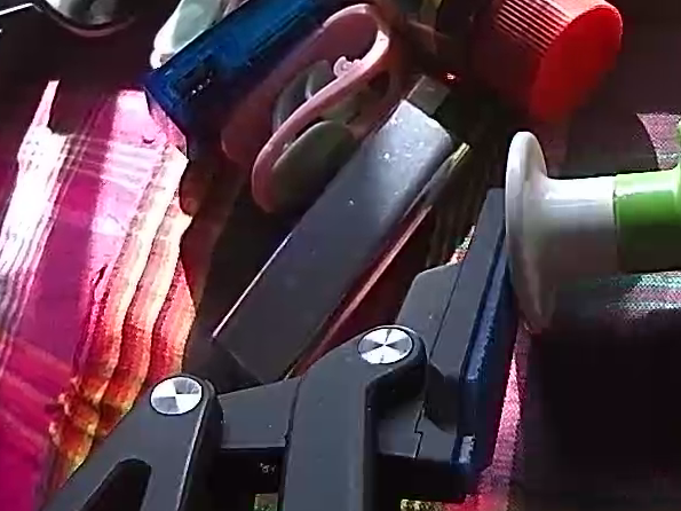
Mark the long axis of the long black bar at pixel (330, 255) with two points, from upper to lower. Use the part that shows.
(438, 121) and (226, 389)
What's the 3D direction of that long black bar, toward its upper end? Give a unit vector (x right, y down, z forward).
(0.62, -0.78, 0.10)
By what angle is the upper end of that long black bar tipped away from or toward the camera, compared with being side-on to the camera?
Away by 5°.
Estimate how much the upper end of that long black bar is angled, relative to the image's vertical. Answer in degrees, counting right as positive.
38
